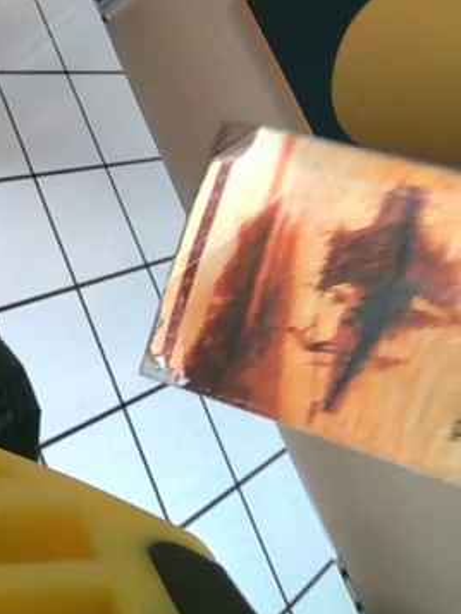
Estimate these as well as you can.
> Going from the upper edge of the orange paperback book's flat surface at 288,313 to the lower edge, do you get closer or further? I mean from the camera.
further
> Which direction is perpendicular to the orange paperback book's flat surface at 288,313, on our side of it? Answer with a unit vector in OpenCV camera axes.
(-0.02, 0.17, -0.99)
